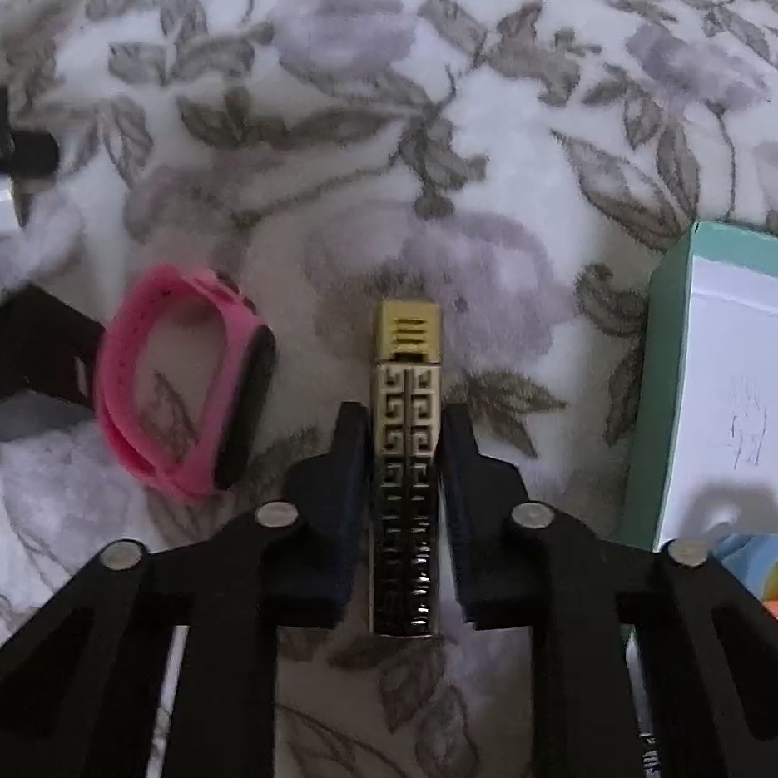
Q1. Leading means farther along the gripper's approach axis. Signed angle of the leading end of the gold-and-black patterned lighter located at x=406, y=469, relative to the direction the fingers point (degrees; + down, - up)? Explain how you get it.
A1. Ends: upper x=407, y=300; lower x=404, y=636
Axis, lower to upper (right, down, forward): [0.01, -0.99, 0.14]
Fingers: [0.01, -0.45, 0.89]
Result: -55

